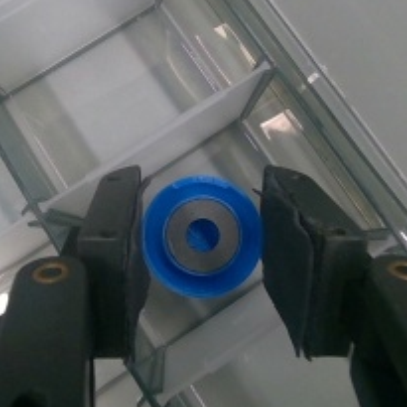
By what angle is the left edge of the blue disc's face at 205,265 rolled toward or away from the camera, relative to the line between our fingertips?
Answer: 0 deg
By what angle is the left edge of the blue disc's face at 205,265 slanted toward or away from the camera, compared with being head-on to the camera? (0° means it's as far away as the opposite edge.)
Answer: 6 deg toward
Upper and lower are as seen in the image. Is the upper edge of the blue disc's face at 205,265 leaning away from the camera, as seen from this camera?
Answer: no
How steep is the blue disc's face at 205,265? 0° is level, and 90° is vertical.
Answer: 13 deg
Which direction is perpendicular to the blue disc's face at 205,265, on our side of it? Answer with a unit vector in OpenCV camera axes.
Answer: x=0.10, y=0.13, z=-0.99
